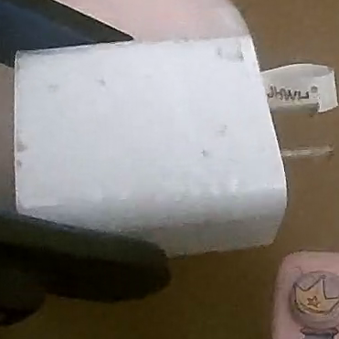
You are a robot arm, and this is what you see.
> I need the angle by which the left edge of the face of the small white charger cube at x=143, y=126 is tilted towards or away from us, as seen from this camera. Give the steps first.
Normal (right, down, forward): [0.03, -0.47, -0.88]
Result: 0 deg
